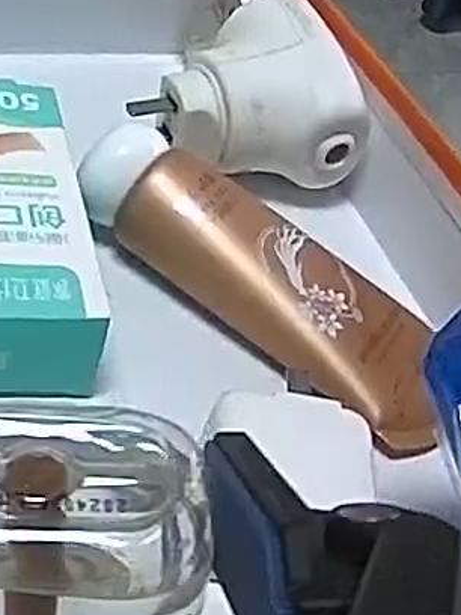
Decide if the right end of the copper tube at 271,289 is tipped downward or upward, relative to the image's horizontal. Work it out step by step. Ends: right 448,433; left 92,147
Result: Downward
